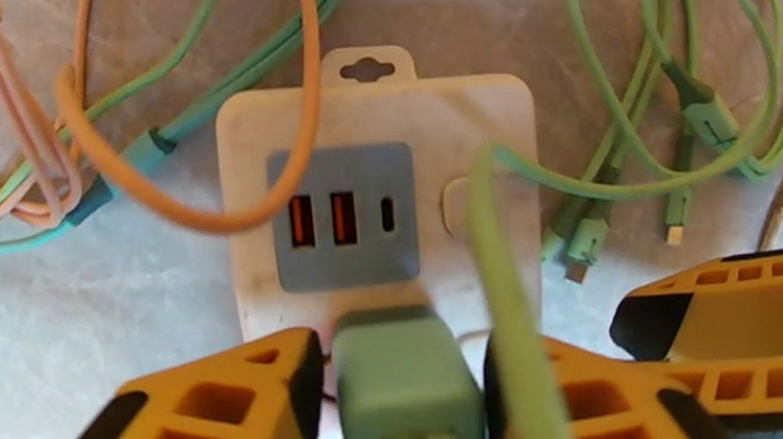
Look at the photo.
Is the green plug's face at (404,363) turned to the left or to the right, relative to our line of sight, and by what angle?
7 degrees left
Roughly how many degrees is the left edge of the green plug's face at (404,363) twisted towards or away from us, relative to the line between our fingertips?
4 degrees away
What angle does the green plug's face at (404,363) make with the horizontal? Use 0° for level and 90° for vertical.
86 degrees
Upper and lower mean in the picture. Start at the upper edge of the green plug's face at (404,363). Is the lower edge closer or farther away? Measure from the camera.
closer
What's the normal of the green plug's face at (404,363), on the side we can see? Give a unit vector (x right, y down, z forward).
(-0.07, -0.96, -0.27)
